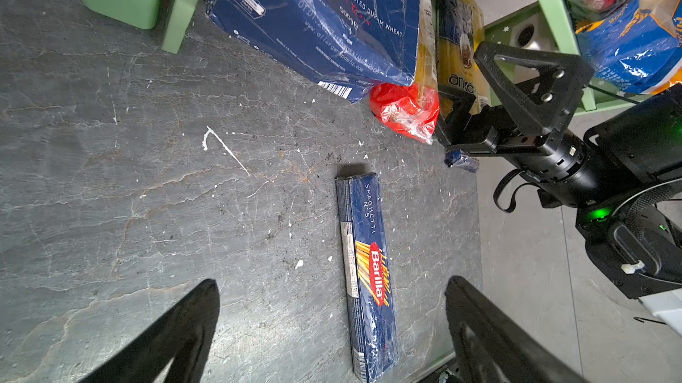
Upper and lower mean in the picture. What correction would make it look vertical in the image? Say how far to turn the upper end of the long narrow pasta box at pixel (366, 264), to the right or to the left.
Turn it 7 degrees right
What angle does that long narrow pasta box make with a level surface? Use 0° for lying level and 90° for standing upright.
1 degree
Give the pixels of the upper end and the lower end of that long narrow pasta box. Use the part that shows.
(355, 175) and (380, 382)
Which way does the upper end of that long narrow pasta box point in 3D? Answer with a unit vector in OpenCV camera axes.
[-0.12, -0.99, -0.06]
